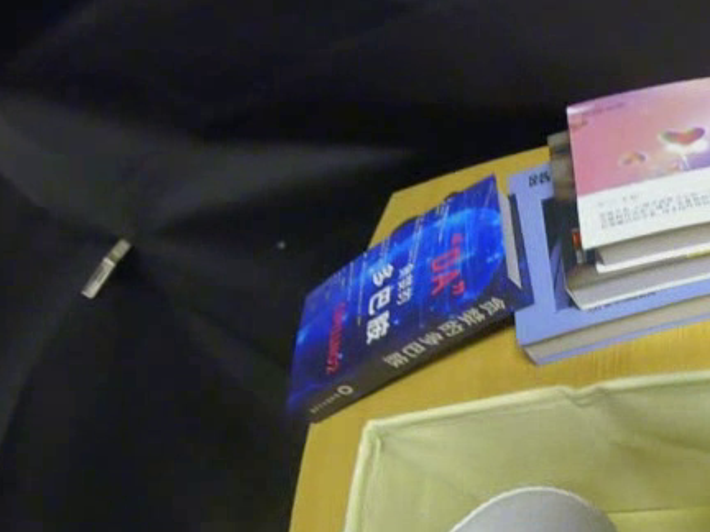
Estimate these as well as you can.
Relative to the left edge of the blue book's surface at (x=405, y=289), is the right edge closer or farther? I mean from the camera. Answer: Closer
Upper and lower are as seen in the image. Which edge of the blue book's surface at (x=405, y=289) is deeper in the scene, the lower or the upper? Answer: Upper
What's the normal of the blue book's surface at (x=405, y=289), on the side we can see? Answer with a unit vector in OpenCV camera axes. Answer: [-0.74, -0.49, -0.45]
